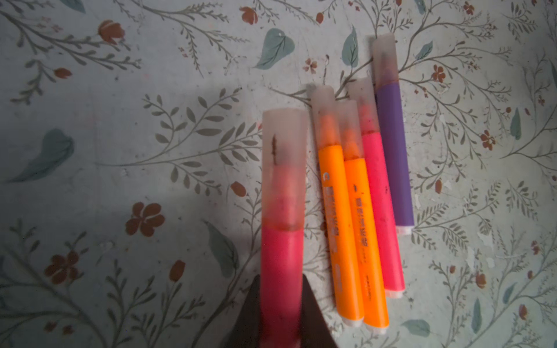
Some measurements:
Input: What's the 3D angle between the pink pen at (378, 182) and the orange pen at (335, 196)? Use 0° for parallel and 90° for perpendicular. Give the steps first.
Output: Ends: lower (396, 298); upper (362, 78)
Axis, upper to lower (right, down, forward): x=0.12, y=0.99, z=-0.09
Other ends: upper (321, 86); lower (353, 326)
Other axis, lower to upper: x=-0.11, y=-0.99, z=0.10
Result: 1 degree.
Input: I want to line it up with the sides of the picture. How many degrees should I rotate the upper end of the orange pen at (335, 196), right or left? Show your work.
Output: Ends: upper (321, 86); lower (353, 326)
Result: Turn it right by 8 degrees.
